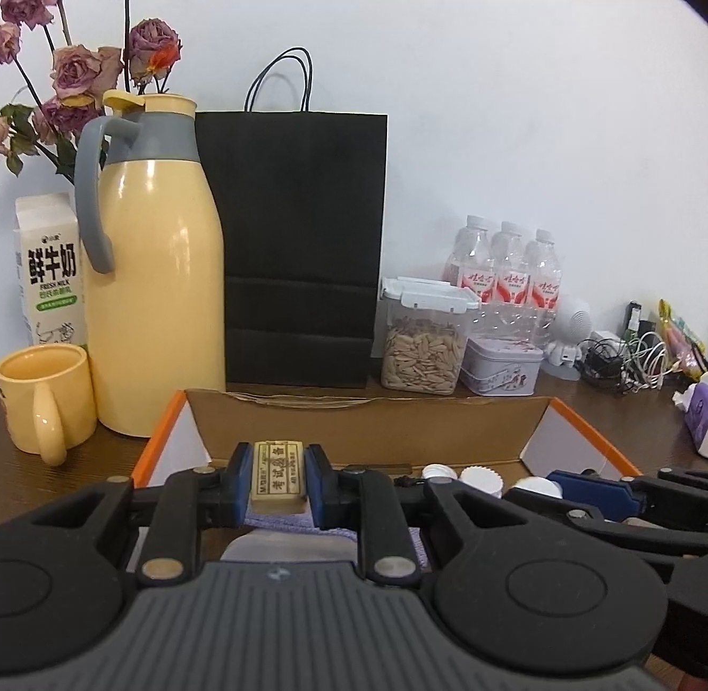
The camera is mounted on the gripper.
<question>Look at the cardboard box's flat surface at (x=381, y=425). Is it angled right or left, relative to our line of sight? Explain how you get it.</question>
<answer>Normal (right, down, forward): (0.17, 0.34, -0.93)
Result: right</answer>
